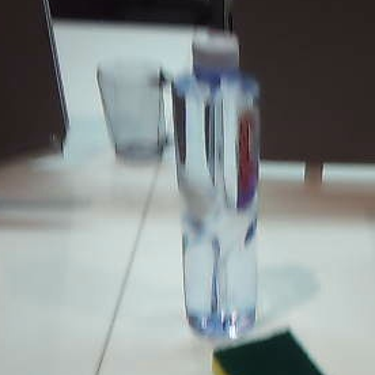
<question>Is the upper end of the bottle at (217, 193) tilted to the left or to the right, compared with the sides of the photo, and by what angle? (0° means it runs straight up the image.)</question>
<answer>to the left by 2°</answer>
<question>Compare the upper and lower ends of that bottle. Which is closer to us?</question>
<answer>the upper end</answer>
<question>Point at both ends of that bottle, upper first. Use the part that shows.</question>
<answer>(213, 34) and (221, 338)</answer>
